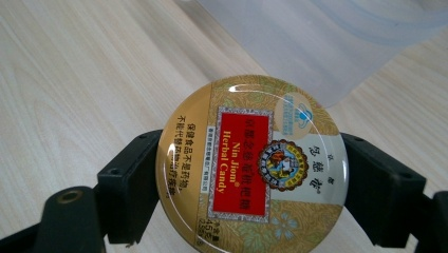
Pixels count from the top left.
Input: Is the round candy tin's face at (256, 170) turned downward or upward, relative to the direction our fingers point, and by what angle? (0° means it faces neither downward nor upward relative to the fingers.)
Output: Up by 33 deg
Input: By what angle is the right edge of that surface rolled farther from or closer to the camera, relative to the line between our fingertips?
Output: Closer by 2 deg
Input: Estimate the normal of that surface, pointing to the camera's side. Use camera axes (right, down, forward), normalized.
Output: [-0.02, -0.26, -0.97]
